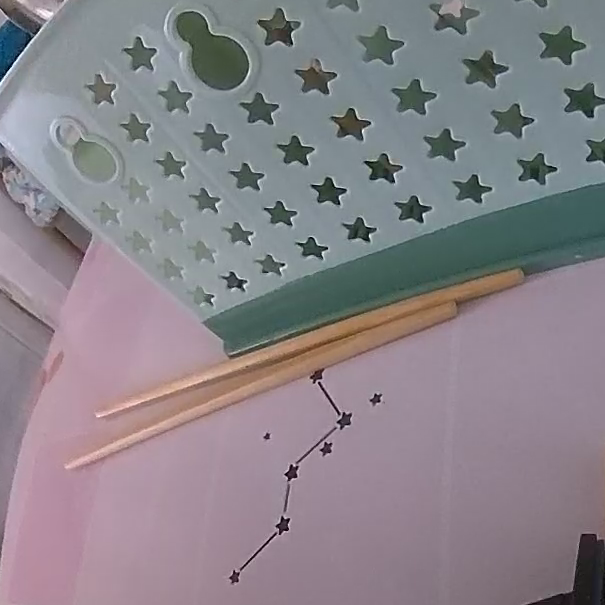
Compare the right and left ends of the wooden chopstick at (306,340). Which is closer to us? right
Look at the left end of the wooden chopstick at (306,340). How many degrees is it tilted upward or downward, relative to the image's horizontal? down by 19°
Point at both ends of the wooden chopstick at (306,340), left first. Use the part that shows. (98,418) and (524,275)
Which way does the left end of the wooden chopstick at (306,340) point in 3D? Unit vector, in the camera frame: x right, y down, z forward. [-0.72, 0.25, 0.64]
